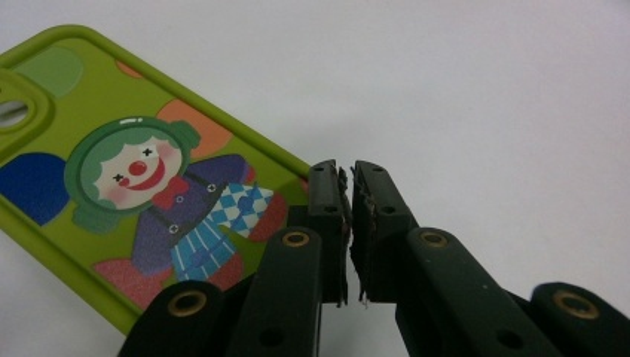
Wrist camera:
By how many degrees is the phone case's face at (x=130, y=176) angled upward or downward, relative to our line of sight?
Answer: 30° upward
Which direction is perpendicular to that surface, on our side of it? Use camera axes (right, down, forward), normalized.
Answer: (0.10, -0.46, -0.88)
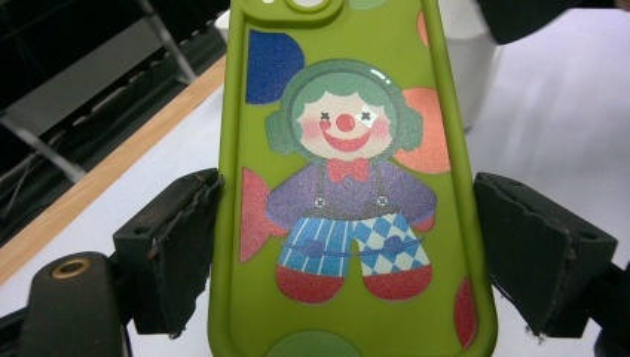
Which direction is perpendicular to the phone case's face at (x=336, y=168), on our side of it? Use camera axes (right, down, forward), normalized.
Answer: (0.03, -0.28, -0.96)
